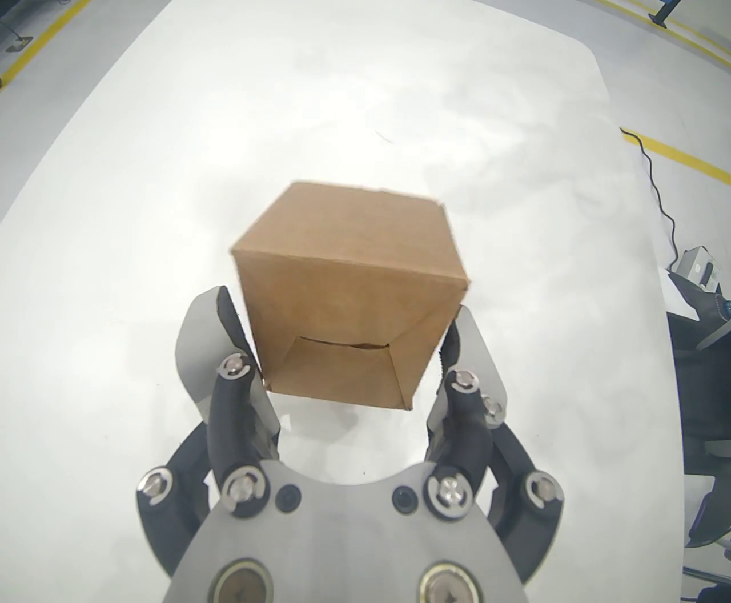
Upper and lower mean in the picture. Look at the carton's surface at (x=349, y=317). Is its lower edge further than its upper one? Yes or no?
yes
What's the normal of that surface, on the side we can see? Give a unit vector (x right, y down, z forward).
x=-0.03, y=0.64, z=-0.77
